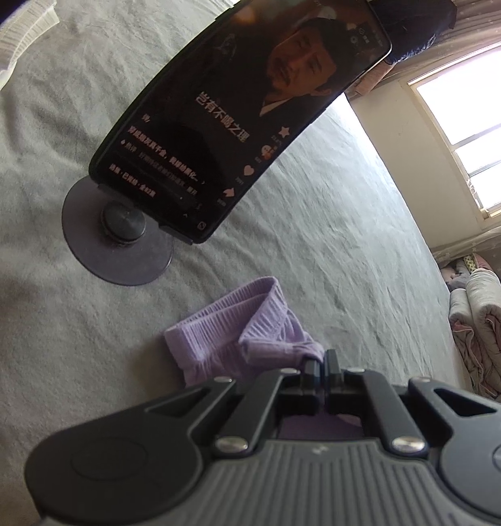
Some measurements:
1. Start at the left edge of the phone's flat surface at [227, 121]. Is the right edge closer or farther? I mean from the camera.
Farther.
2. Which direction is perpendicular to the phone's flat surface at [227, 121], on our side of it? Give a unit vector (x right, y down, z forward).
(0.38, 0.51, -0.77)
